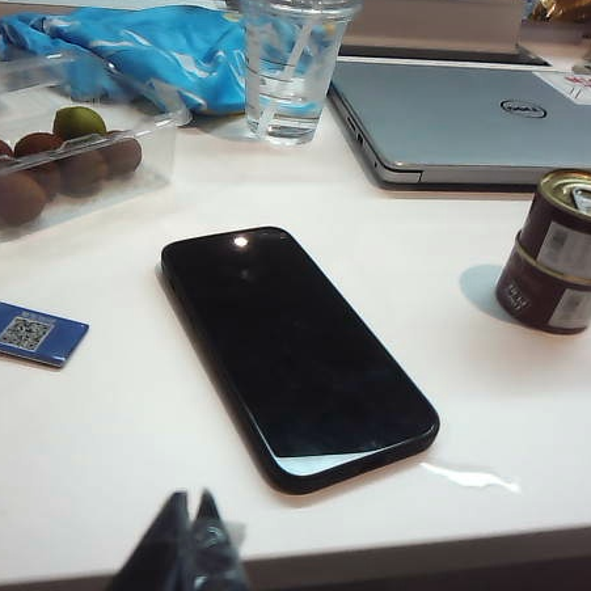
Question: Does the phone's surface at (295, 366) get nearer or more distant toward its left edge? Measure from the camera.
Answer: nearer

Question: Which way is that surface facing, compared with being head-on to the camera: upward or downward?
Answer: up

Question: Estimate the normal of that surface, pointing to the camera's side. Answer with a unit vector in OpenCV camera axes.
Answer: [0.14, -0.76, -0.64]

